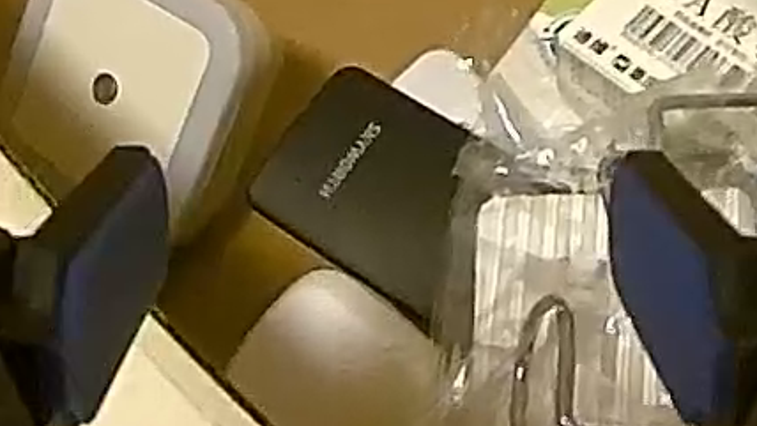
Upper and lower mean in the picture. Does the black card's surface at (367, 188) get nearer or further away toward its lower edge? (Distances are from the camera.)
Nearer

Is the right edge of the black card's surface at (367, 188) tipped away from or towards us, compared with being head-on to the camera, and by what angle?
20 degrees towards us

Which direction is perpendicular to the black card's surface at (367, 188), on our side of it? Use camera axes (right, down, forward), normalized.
x=-0.31, y=-0.40, z=-0.86

